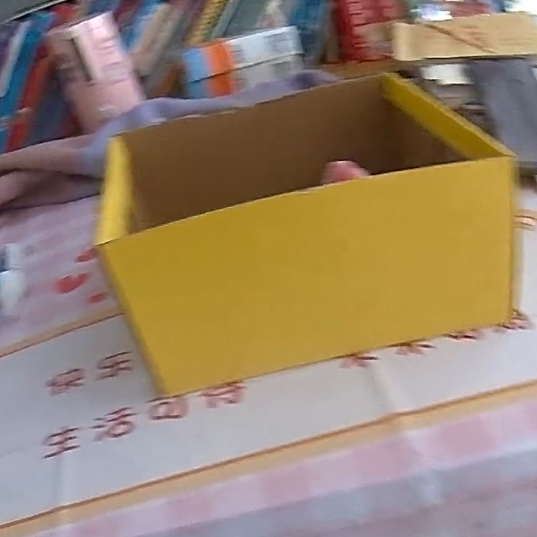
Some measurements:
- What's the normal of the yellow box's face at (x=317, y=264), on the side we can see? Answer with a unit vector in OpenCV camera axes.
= (0.17, 0.50, -0.85)
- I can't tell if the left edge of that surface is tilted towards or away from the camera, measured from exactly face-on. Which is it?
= Towards the camera
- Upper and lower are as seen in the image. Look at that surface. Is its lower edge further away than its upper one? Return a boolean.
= True
